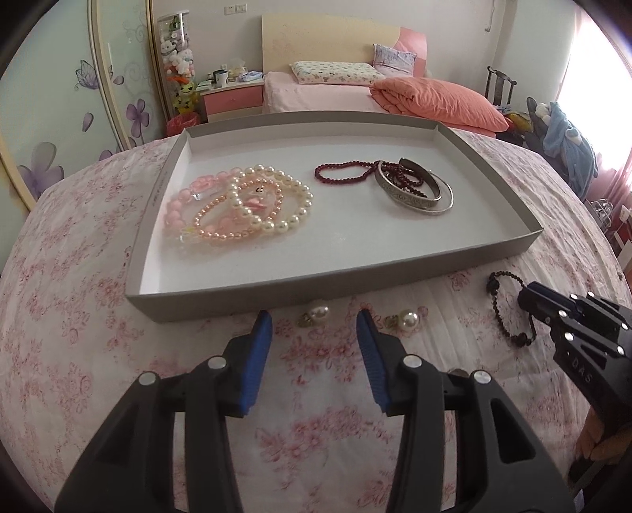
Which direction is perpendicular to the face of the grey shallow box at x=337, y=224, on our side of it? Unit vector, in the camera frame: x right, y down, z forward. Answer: x=0.06, y=-0.57, z=-0.82
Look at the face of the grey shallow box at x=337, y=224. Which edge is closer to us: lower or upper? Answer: the lower edge
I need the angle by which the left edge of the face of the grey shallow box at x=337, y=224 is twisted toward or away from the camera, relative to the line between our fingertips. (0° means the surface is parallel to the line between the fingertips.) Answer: toward the camera by 2 degrees
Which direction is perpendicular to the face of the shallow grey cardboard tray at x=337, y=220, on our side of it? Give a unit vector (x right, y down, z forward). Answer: x=0.06, y=-0.57, z=-0.82
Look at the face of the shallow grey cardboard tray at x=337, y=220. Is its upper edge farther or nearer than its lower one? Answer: farther
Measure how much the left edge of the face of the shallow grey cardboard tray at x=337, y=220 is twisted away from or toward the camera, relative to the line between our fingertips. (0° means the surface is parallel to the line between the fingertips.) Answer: toward the camera by 2 degrees
